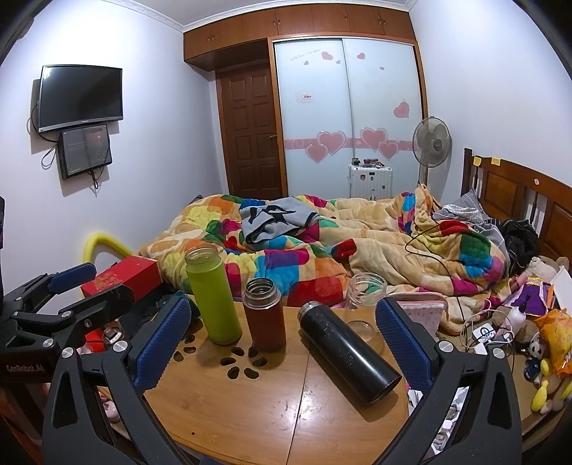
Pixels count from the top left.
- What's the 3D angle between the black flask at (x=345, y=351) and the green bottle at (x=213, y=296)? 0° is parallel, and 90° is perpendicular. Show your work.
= Ends: upper (x=304, y=305); lower (x=386, y=395)
Axis, lower to upper (right, down, forward): x=-0.43, y=-0.32, z=0.85
Other ends: upper (x=201, y=246); lower (x=228, y=345)
Other axis, lower to upper: x=-0.06, y=-0.94, z=-0.33
Result: 88°
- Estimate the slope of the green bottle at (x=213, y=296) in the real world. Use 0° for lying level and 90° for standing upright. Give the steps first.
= Ends: upper (x=201, y=246); lower (x=228, y=345)
Axis, lower to upper (right, down, forward): x=-0.06, y=-0.94, z=-0.33
Up: x=-0.06, y=-0.92, z=-0.39
Result: 86°
